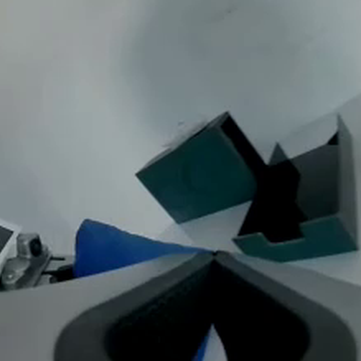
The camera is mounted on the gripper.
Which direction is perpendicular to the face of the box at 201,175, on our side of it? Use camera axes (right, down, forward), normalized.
[-0.46, 0.56, -0.69]
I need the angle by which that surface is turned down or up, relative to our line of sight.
Down by 37°
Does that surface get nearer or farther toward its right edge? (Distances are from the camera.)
Nearer
